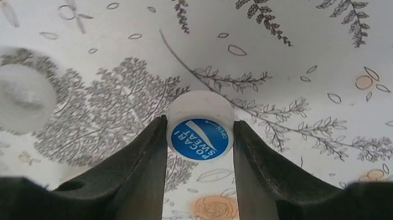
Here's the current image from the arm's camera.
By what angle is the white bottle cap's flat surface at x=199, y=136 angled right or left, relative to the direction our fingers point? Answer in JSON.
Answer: {"direction": "none", "degrees": 0}
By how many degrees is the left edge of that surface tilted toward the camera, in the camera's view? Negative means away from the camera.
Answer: -1
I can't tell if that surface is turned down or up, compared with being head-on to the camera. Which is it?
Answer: Down
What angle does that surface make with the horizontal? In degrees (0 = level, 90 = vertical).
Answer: 5°
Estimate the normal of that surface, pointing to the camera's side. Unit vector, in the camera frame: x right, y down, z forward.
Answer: (-0.02, 0.56, -0.82)
